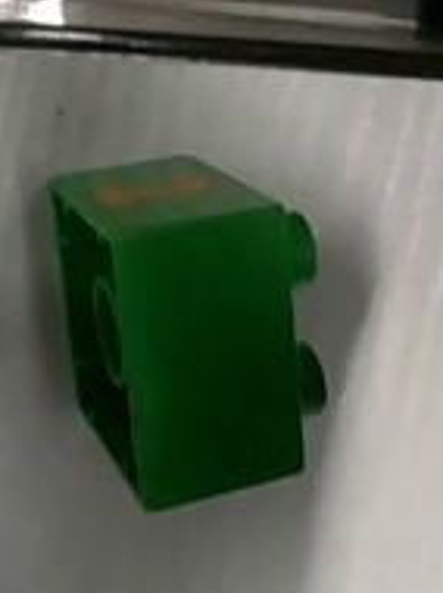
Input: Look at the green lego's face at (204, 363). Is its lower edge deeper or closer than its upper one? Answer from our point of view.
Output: deeper
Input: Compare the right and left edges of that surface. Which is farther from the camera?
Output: right
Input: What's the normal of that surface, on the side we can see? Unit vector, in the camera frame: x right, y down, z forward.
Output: [0.30, 0.25, -0.92]
